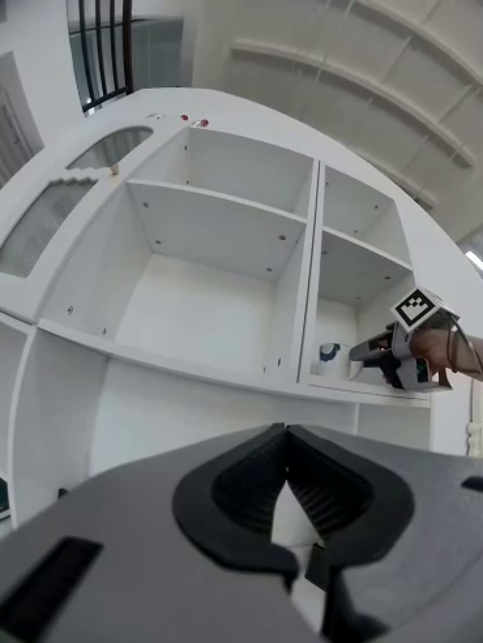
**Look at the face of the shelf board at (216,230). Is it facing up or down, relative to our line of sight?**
down

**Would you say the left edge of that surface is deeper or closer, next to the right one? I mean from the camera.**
deeper

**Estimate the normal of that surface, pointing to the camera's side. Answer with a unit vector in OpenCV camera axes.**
[-0.22, 0.91, -0.35]

